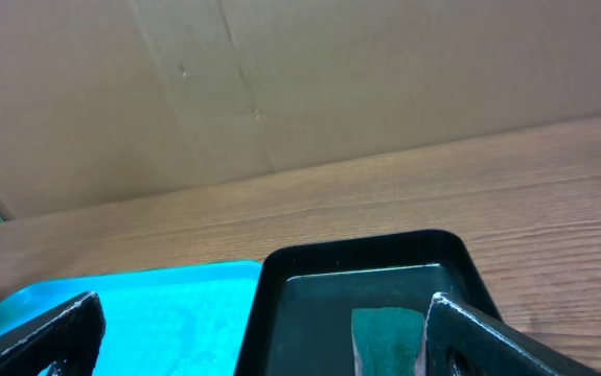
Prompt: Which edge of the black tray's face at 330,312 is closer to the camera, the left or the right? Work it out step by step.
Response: Normal (right, down, forward): [-0.24, -0.85, -0.47]
Result: the right edge

